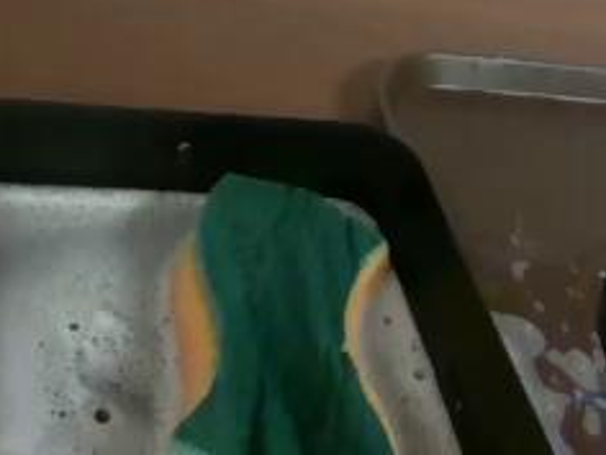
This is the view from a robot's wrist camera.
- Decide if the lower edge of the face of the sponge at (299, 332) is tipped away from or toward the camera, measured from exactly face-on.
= toward
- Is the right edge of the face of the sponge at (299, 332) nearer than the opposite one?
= no
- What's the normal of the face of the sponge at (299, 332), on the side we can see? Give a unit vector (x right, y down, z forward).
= (0.11, -0.69, -0.71)
